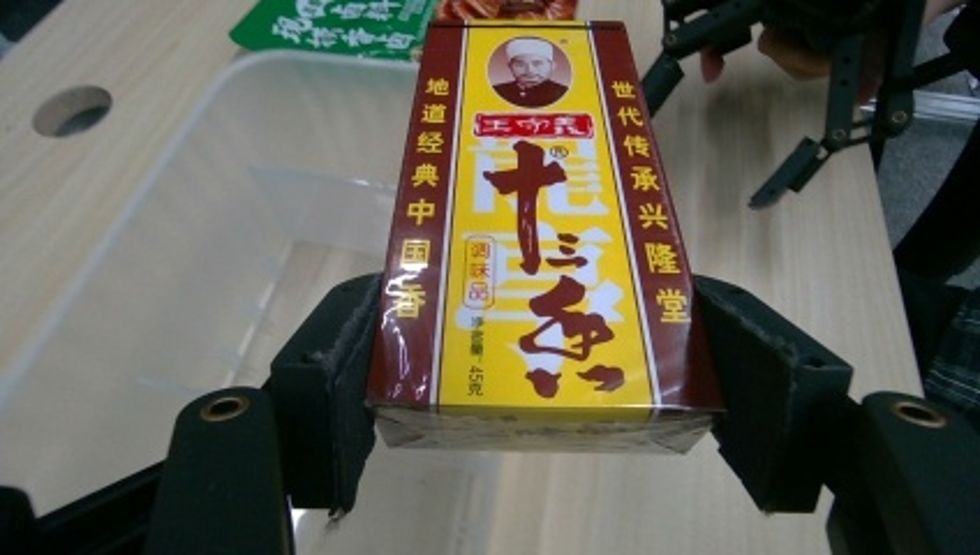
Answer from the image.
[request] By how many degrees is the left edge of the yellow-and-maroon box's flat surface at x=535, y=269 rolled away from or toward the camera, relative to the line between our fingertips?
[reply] 0°
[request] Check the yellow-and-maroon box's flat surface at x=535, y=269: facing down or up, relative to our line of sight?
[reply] Up
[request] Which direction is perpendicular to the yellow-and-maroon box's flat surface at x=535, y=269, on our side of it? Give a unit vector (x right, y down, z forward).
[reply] x=0.00, y=-0.53, z=-0.85
